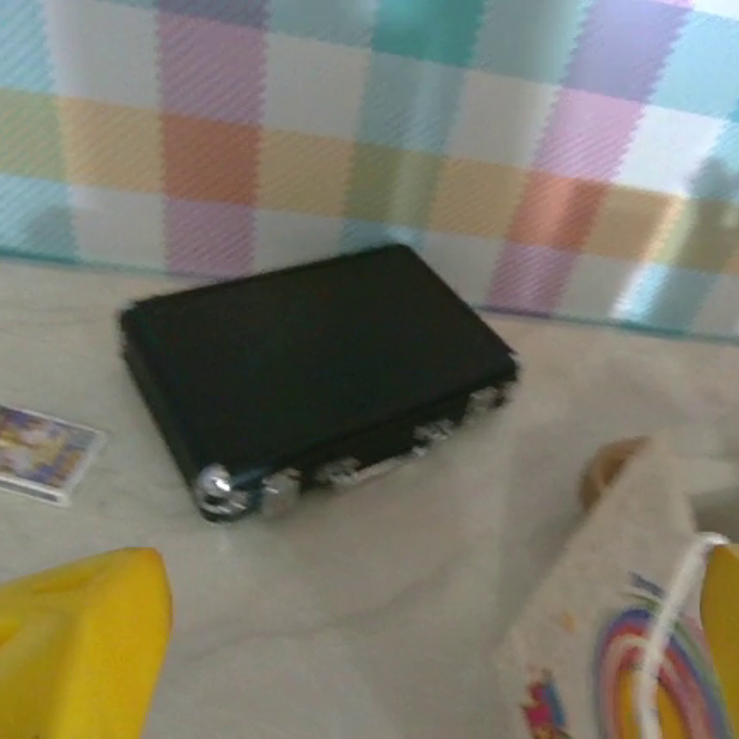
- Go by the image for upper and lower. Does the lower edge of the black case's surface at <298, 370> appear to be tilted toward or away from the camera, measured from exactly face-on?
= toward
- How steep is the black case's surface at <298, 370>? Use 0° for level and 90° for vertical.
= 0 deg
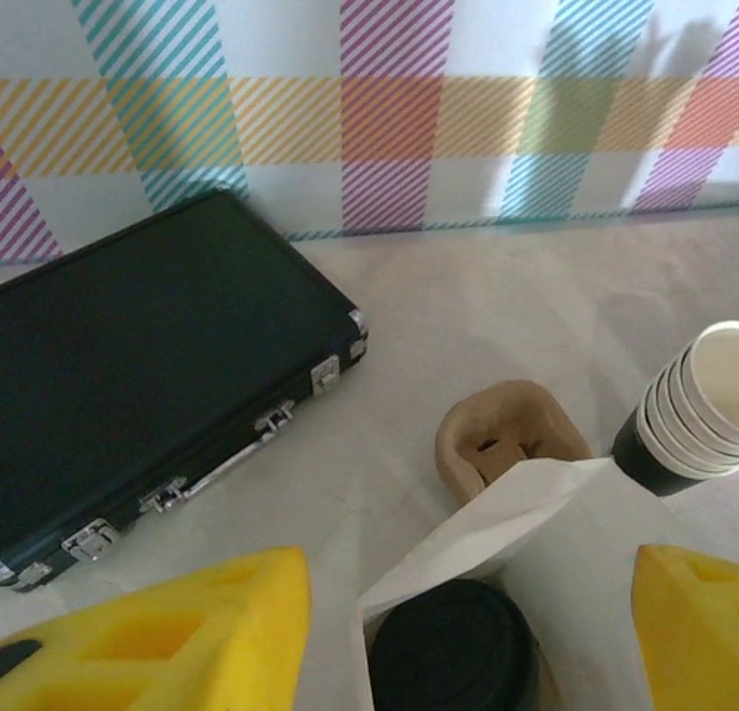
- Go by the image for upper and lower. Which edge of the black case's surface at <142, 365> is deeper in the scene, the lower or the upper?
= upper
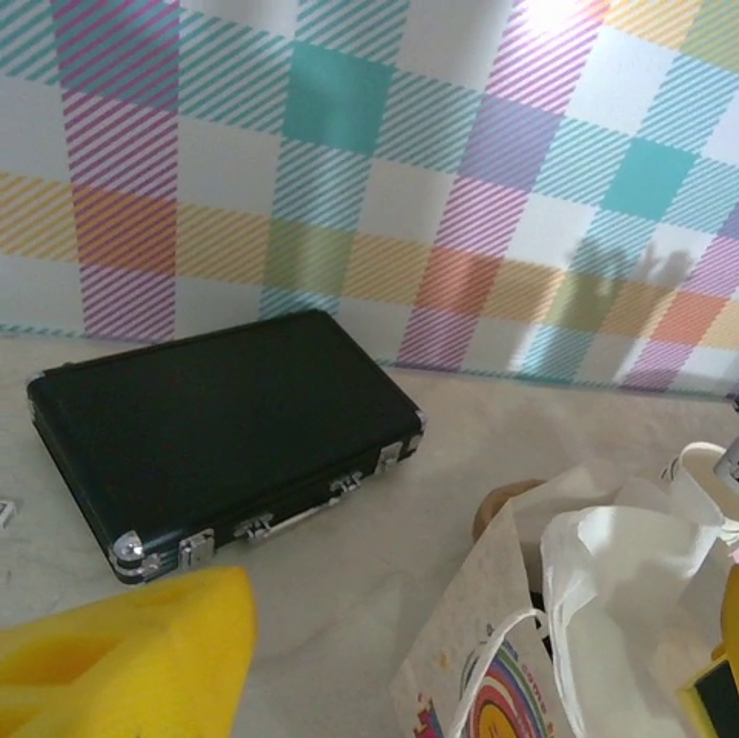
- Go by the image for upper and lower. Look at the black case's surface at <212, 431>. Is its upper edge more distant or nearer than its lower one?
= more distant
